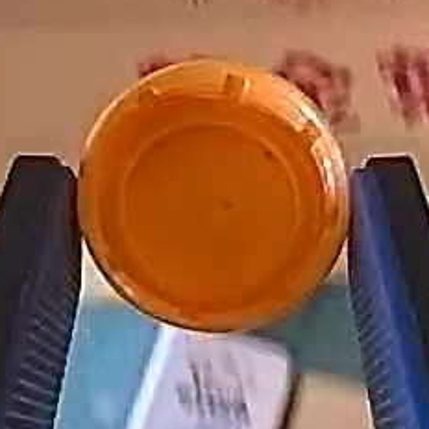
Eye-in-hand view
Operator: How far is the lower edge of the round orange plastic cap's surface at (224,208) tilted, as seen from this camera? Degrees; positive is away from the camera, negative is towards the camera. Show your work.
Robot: Normal (right, down, forward): x=0.08, y=0.00, z=-1.00
Result: 0
